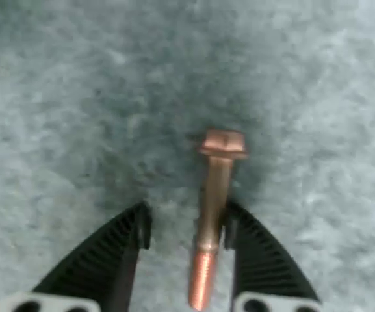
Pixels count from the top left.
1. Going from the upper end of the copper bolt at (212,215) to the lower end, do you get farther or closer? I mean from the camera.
Farther.
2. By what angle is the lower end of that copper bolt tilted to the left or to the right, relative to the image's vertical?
9 deg to the left.
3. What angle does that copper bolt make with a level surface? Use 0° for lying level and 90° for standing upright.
1 deg.
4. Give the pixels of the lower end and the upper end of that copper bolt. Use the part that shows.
(196,310) and (225,130)
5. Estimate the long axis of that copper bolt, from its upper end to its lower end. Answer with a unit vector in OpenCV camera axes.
(-0.14, 0.98, 0.14)
